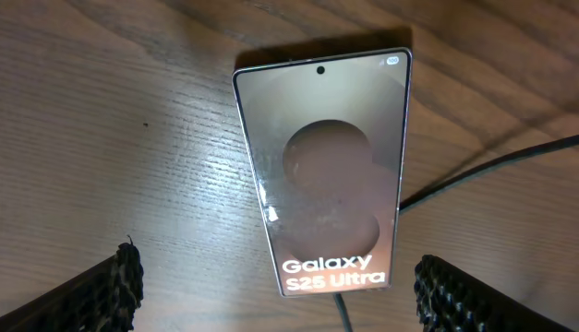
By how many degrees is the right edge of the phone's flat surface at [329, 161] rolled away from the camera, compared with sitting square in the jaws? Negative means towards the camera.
1
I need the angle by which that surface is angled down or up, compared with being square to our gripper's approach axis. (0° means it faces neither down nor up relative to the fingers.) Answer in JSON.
{"direction": "down", "degrees": 6}
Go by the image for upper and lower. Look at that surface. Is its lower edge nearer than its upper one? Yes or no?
no
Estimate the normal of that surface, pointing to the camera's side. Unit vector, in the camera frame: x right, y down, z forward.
[0.03, 0.53, -0.85]
